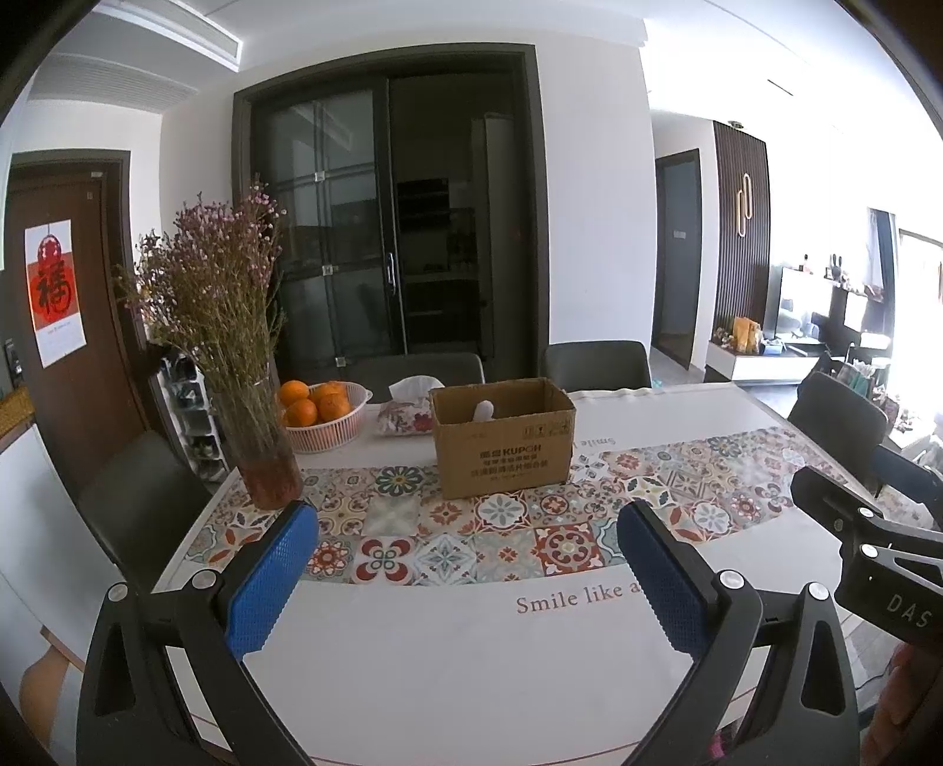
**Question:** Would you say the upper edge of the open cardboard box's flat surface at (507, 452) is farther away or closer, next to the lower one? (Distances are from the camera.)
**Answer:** Closer.

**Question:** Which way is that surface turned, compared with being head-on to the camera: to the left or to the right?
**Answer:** To the right.

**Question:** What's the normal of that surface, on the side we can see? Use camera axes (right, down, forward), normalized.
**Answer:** (0.15, 0.38, -0.91)

